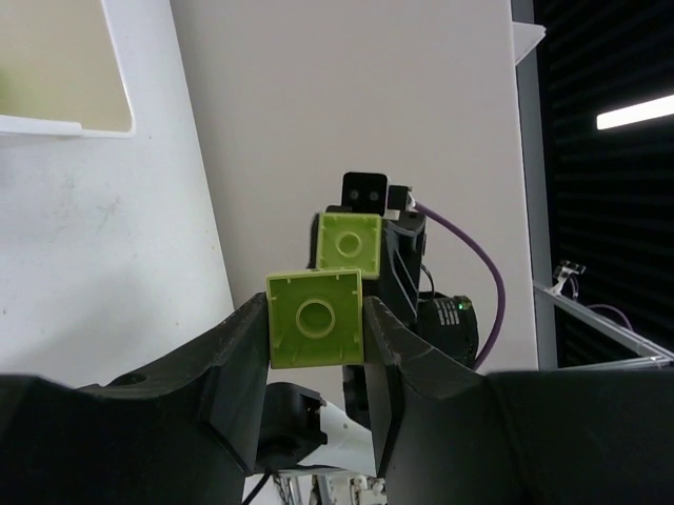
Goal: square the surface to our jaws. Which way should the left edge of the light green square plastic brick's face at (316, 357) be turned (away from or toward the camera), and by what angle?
turn it away from the camera by 2°
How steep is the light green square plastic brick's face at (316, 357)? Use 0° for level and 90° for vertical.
86°
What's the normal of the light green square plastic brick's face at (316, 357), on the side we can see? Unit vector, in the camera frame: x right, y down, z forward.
[0.03, -0.05, -1.00]
